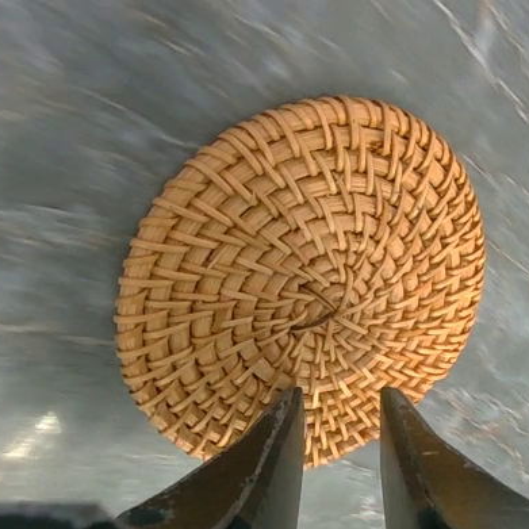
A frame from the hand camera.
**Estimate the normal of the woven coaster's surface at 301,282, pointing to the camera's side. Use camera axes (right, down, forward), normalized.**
x=0.33, y=0.26, z=-0.91

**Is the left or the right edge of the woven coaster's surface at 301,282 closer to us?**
The left edge.

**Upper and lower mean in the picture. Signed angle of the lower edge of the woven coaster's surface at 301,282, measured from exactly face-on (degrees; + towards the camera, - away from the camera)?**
-18

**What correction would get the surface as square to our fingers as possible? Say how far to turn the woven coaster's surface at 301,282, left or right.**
Turn it left by 29°.

